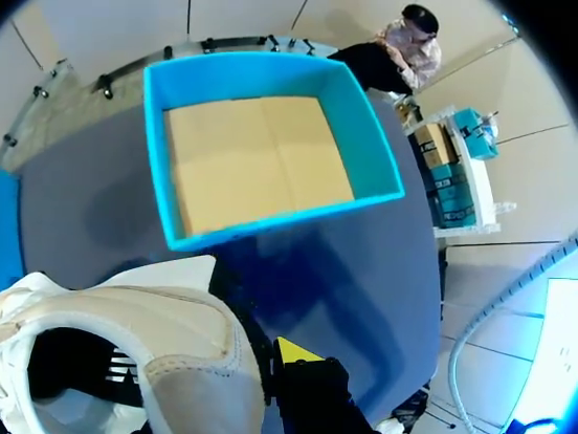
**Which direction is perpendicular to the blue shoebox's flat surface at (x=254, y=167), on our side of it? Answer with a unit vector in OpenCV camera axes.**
x=0.36, y=-0.17, z=-0.92

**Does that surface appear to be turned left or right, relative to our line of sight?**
Right

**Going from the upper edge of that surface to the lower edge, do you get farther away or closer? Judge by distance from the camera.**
Closer

